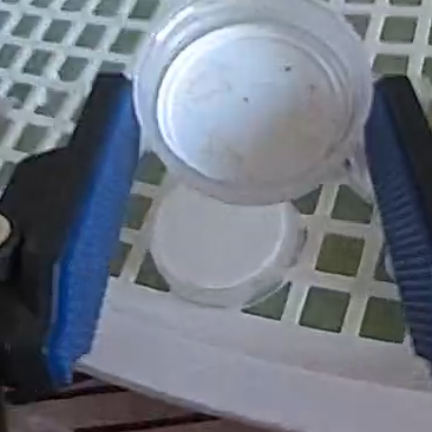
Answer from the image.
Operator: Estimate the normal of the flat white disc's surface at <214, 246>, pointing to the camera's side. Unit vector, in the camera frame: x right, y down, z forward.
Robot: [-0.28, -0.42, -0.86]
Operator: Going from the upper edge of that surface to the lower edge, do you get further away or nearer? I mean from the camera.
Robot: Nearer.
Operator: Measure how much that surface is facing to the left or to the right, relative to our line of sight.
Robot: Left by 18 deg.
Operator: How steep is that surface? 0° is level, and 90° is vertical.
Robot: 1 deg.
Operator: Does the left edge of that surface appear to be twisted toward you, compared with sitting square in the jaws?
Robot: No.
